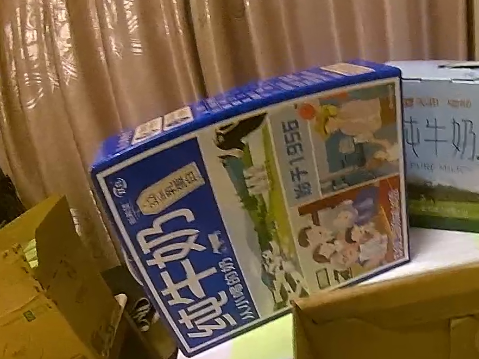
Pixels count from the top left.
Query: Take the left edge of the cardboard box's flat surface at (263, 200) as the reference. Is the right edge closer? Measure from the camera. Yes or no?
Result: No
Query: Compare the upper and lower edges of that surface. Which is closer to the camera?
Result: Upper
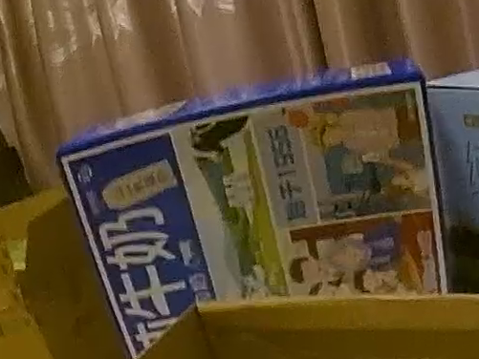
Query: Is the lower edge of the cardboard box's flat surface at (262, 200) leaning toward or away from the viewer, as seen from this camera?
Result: Away
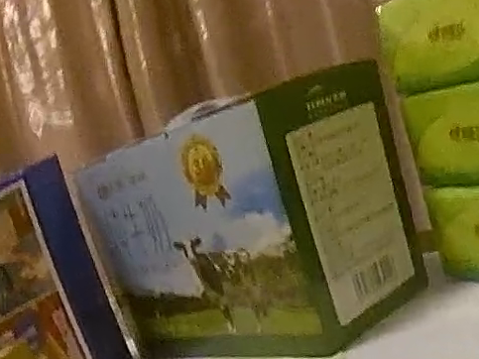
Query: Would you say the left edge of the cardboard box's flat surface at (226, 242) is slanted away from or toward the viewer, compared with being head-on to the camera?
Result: Away
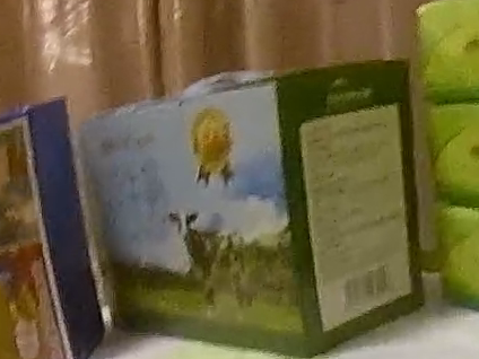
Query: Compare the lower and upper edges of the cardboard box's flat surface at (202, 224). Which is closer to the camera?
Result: Upper
